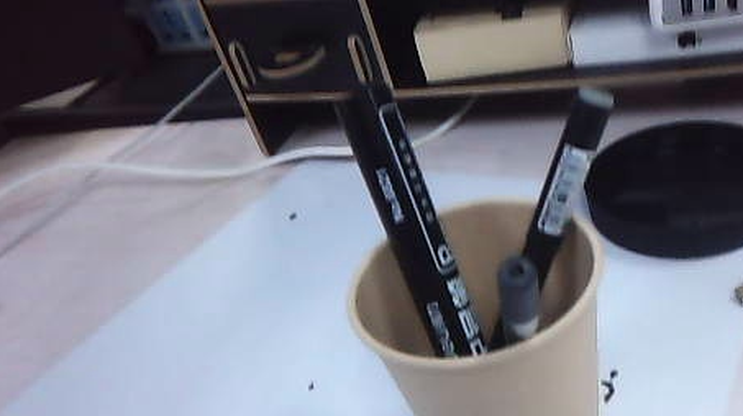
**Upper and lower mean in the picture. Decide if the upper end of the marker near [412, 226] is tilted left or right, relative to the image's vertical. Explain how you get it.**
Ends: upper [357, 87]; lower [464, 360]
Result: left

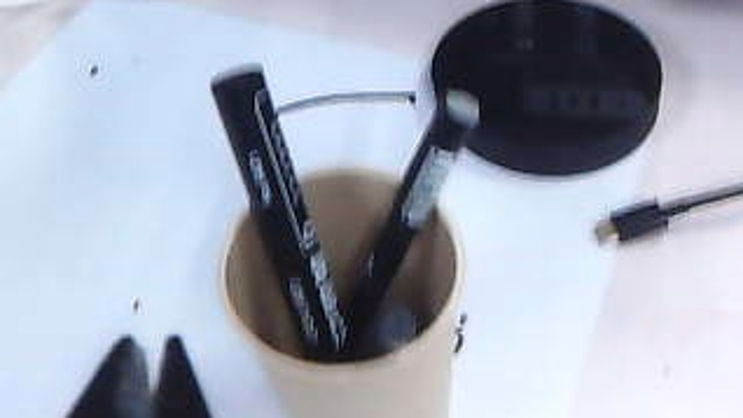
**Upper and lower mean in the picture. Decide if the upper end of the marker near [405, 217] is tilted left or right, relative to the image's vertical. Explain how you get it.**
Ends: upper [465, 92]; lower [342, 347]
Result: right

